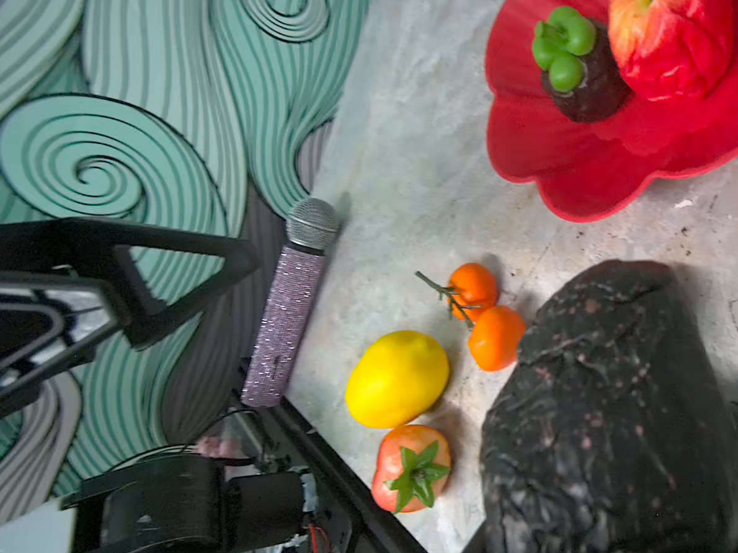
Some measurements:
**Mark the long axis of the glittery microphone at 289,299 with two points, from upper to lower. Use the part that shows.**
317,199 and 260,407

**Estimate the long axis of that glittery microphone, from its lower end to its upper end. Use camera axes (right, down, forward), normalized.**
(0.26, -0.95, -0.19)

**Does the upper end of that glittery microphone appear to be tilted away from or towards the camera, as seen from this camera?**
towards

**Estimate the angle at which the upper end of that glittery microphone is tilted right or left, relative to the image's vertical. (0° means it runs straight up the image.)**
15° right

